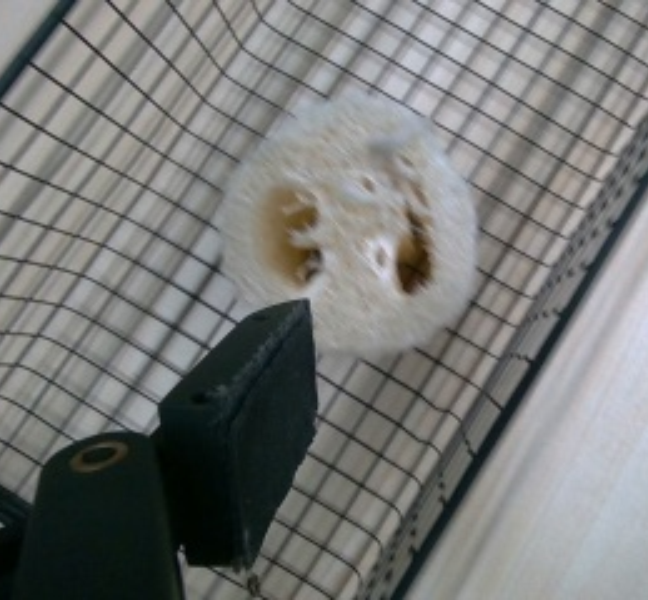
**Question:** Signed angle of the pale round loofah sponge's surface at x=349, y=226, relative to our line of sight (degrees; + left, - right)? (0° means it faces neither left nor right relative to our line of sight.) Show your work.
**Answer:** Normal (right, down, forward): (-0.24, 0.17, -0.96)
Result: 11

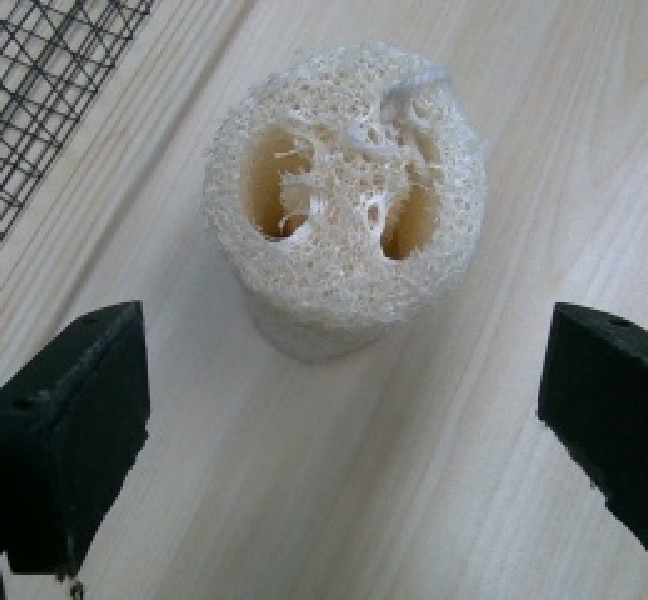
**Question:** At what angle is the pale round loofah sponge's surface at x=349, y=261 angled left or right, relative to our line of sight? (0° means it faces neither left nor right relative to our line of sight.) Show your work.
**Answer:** Normal (right, down, forward): (-0.10, -0.04, -0.99)
Result: 3 degrees left

